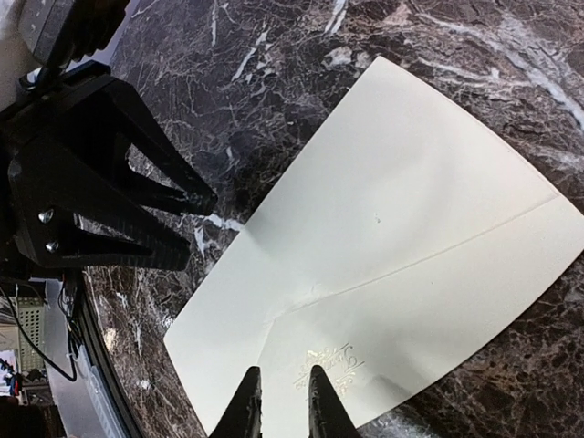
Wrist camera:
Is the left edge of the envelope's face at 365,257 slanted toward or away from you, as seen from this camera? away
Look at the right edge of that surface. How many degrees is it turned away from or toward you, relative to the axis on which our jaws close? toward by 39 deg
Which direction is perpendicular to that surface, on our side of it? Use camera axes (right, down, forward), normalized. x=-0.62, y=-0.13, z=-0.78
